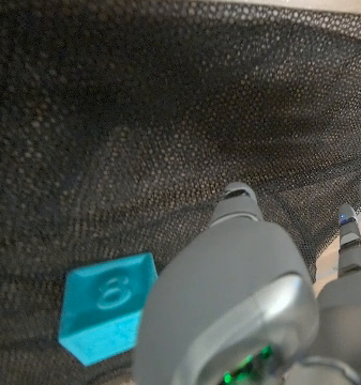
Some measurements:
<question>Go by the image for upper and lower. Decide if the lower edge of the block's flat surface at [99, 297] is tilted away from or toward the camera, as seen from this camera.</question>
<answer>toward the camera</answer>
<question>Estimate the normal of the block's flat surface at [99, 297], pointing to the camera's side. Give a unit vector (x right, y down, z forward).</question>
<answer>(-0.02, -0.74, -0.67)</answer>
